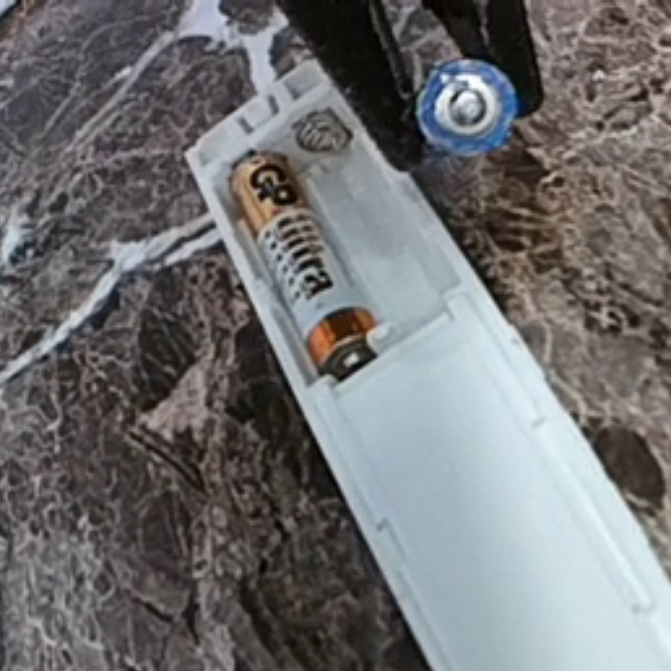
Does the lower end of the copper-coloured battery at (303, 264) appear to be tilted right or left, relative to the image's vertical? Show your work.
Ends: lower (356, 372); upper (251, 156)
Result: right

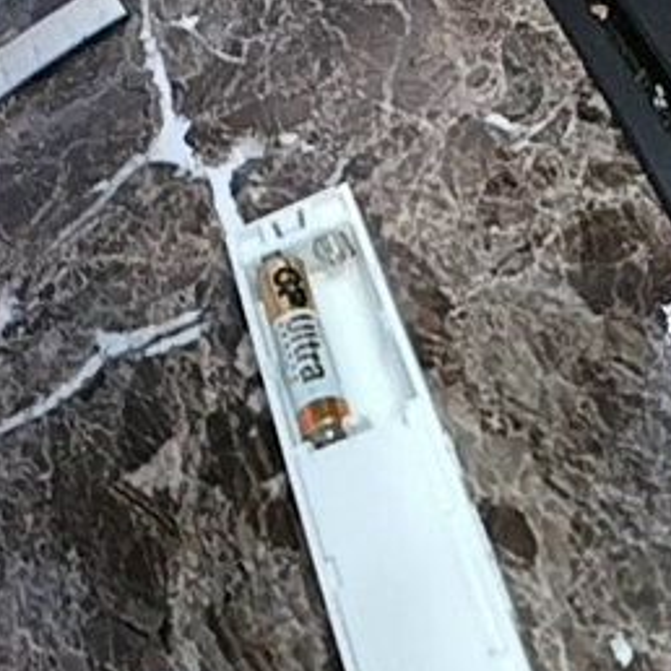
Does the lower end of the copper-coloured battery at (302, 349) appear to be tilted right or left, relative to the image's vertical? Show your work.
Ends: lower (330, 442); upper (274, 255)
Result: right

